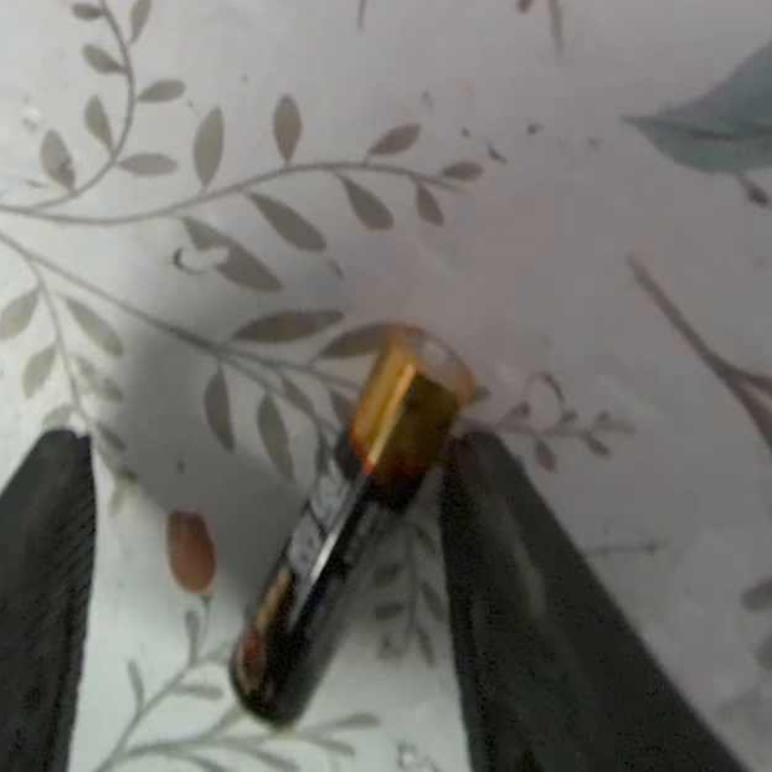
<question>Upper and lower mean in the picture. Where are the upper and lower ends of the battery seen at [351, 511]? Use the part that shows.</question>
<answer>[442, 343] and [245, 708]</answer>
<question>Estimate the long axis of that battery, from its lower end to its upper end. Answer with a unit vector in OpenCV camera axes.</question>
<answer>[0.50, -0.79, -0.35]</answer>
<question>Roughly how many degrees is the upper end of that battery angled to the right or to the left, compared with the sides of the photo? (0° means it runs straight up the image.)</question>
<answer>28° right.</answer>
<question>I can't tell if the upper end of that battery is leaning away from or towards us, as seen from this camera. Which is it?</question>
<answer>Towards.</answer>
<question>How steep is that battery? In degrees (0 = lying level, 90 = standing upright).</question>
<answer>2°.</answer>
